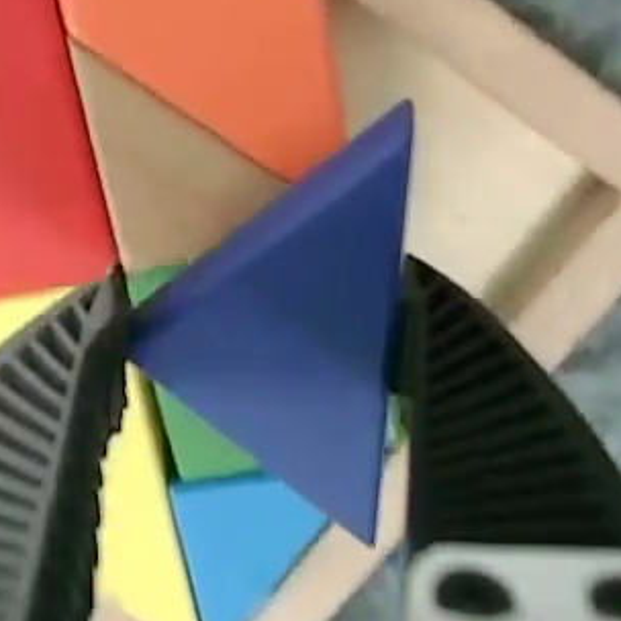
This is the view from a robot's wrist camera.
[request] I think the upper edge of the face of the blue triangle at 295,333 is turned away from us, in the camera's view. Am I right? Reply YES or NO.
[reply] NO
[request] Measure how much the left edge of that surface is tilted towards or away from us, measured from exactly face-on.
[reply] 0°
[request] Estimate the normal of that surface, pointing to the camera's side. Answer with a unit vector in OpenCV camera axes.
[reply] [0.01, 0.56, -0.83]
